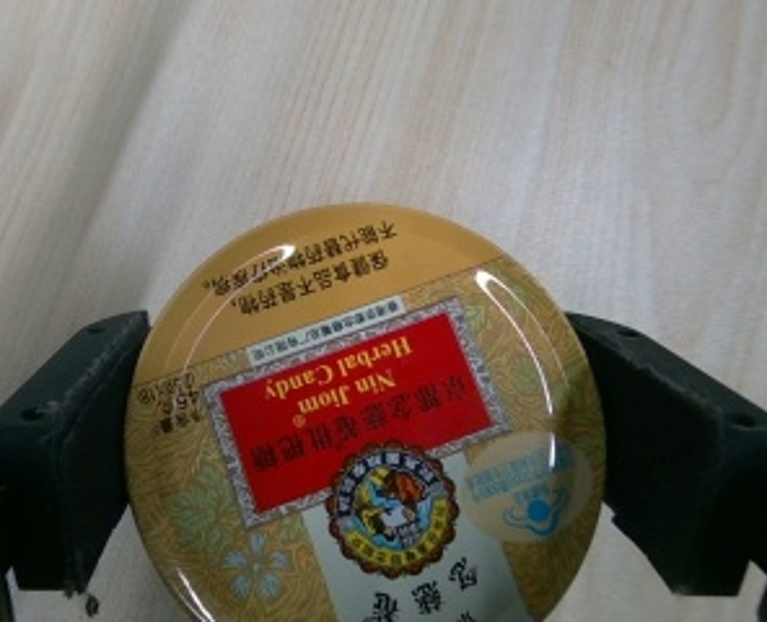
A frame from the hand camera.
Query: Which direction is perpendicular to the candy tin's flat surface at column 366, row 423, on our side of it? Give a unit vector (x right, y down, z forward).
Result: x=0.15, y=-0.17, z=-0.97
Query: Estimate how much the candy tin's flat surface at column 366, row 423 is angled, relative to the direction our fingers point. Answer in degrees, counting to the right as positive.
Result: 1
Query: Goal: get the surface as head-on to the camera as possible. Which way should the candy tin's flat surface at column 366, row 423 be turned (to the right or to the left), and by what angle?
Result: turn it left by 7 degrees
